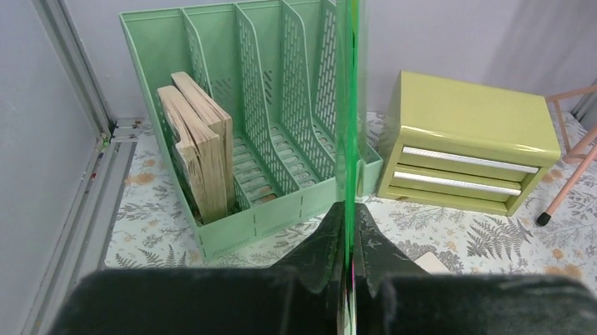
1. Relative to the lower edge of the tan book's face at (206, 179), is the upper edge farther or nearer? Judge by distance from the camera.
Nearer.
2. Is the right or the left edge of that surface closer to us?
Left.
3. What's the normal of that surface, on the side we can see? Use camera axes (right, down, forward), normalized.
[0.50, 0.65, -0.58]
